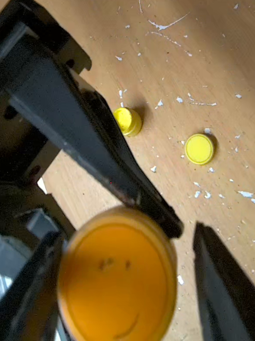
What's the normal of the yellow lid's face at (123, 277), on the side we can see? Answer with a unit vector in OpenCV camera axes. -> x=-0.08, y=0.03, z=-1.00
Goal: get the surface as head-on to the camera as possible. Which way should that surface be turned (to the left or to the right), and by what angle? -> turn it right by 6°
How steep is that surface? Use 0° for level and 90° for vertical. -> 17°
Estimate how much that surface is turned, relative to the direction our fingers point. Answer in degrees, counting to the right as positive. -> -8
